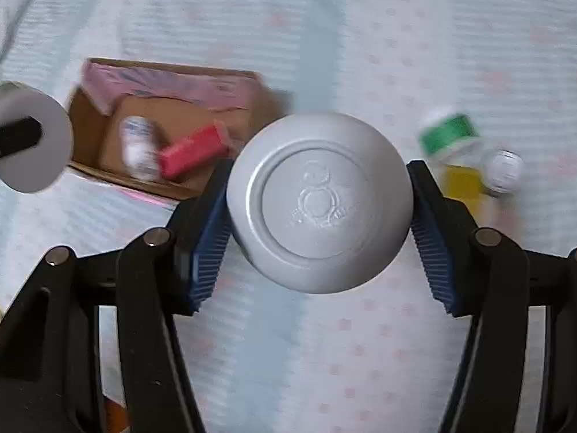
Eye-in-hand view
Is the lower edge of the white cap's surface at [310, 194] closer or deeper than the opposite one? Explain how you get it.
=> Normal (right, down, forward): x=-0.17, y=-0.21, z=-0.96
Result: Closer
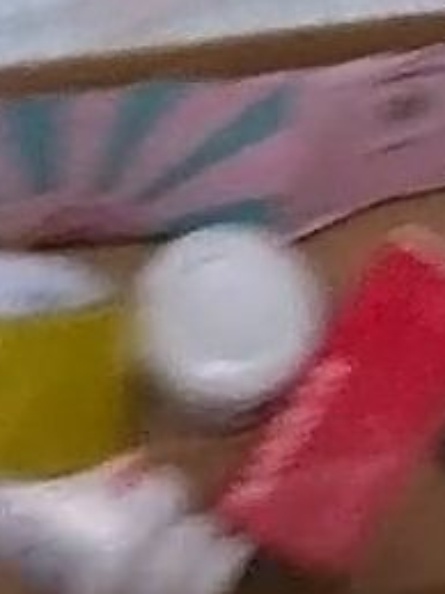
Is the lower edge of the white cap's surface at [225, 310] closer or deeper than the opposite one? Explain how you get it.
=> Normal (right, down, forward): x=0.01, y=-0.34, z=-0.94
Result: Closer
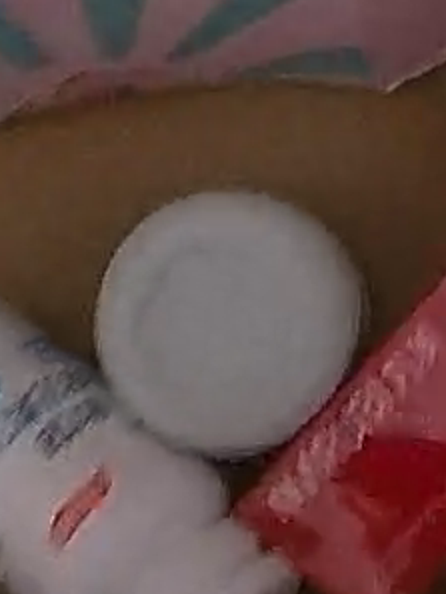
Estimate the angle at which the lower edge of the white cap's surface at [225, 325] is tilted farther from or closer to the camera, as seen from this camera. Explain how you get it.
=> Normal (right, down, forward): x=-0.21, y=0.04, z=-0.98
Result: 4 deg farther
